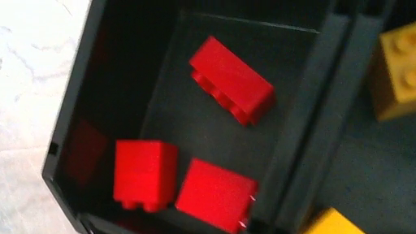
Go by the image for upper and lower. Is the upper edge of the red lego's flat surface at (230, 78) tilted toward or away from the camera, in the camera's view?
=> away from the camera
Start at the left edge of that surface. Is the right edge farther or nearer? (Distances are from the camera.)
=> nearer
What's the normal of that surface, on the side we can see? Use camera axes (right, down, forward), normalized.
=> (-0.25, -0.23, -0.94)
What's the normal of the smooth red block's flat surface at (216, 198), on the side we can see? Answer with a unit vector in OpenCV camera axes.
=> (-0.23, -0.24, -0.94)
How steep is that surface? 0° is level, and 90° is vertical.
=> 2°
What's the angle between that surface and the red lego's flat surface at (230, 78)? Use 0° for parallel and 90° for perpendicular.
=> 1°
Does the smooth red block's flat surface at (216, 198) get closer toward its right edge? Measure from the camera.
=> yes
